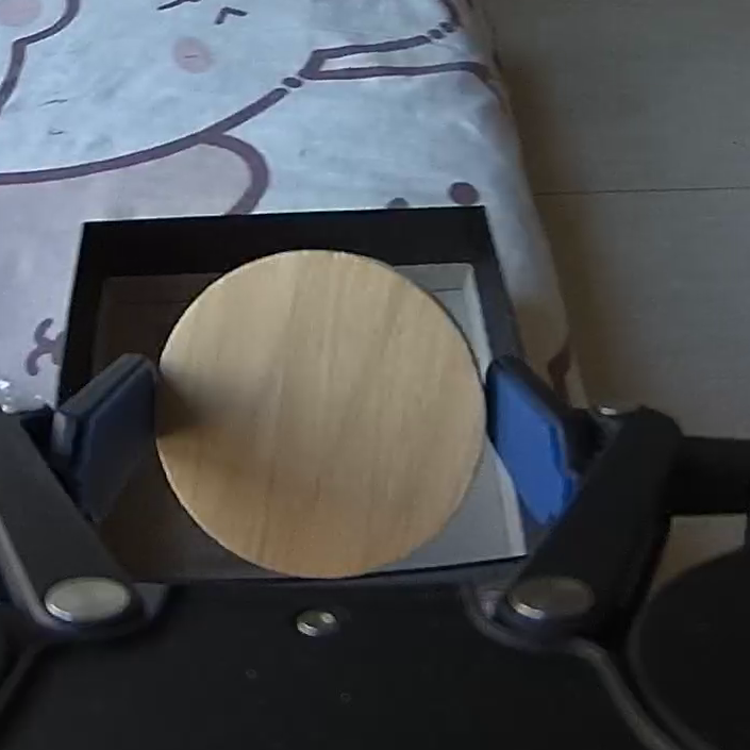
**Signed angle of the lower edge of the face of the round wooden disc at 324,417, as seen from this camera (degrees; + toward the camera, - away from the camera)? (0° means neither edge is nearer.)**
-8

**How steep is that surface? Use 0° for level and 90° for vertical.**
34 degrees

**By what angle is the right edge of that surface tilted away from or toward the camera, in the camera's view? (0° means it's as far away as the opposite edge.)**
3 degrees toward the camera

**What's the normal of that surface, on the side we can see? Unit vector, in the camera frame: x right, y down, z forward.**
[0.00, 0.08, -1.00]

